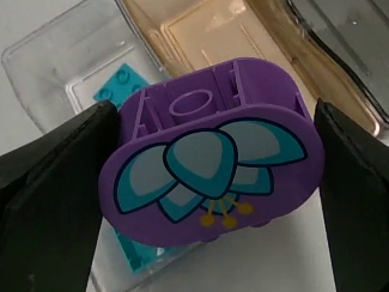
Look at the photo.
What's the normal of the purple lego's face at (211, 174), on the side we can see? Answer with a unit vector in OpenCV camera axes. (0.03, 0.49, -0.87)
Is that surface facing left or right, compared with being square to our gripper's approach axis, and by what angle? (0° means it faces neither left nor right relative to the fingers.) 7° right
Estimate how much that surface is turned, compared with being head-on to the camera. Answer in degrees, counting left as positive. -4
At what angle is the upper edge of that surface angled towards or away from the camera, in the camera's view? 32° towards
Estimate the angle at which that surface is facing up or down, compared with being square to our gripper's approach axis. 32° up
